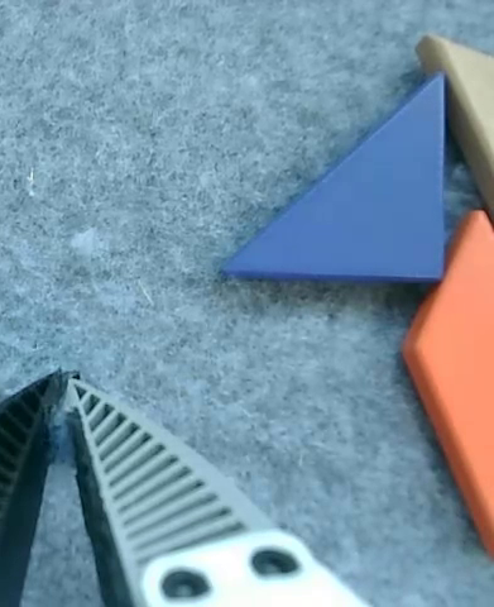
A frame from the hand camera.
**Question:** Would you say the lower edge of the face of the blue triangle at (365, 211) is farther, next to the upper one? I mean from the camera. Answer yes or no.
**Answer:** no

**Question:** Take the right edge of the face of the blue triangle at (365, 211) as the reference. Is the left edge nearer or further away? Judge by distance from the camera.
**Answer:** nearer

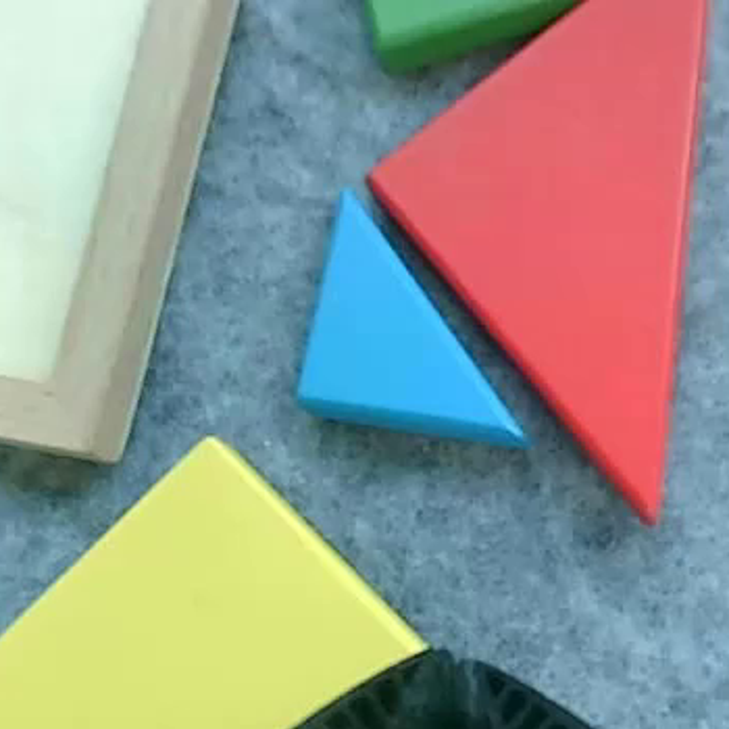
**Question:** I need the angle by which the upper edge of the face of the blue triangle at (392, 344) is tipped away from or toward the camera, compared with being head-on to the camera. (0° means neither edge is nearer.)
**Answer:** 19 degrees away from the camera

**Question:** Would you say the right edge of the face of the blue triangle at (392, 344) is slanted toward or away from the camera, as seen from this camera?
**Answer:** toward the camera

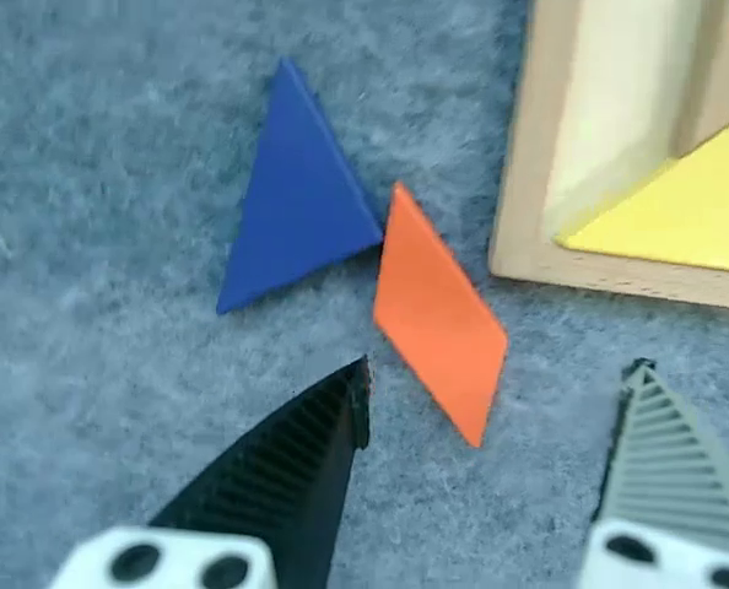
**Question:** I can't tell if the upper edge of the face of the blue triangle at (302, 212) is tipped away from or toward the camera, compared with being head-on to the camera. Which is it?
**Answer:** toward the camera

